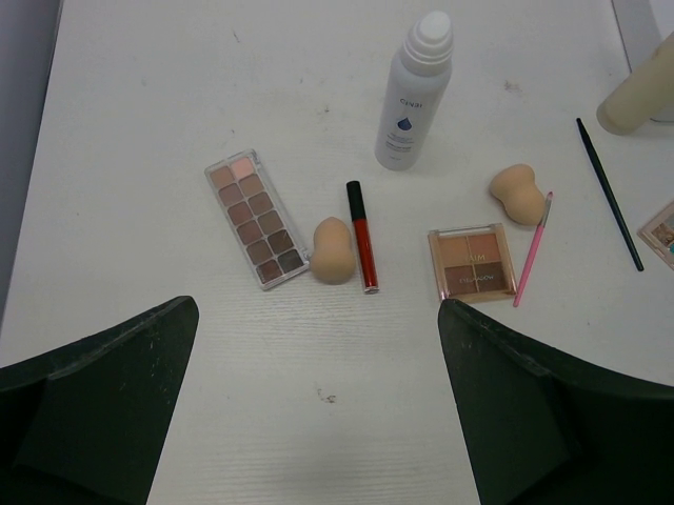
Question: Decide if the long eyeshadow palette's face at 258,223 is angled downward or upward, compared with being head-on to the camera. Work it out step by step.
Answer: Normal (right, down, forward): (0.00, -0.28, -0.96)
Result: Upward

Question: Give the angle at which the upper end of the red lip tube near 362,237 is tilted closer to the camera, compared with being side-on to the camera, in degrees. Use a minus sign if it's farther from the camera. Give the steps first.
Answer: Ends: upper 351,181; lower 373,293
Axis, lower to upper (right, down, forward): (-0.16, -0.95, 0.25)
Result: -16

